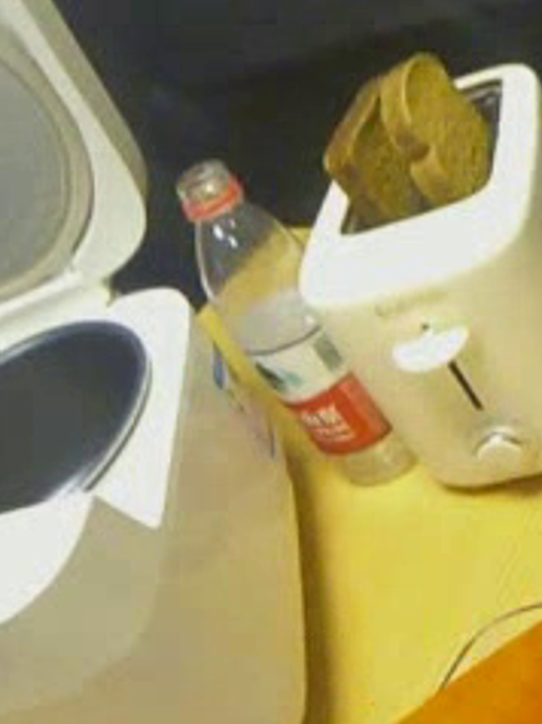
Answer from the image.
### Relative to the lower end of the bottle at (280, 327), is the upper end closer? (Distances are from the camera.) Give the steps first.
Ends: upper (193, 166); lower (379, 483)
Axis, lower to upper (right, down, forward): x=-0.44, y=-0.81, z=-0.40
Result: yes

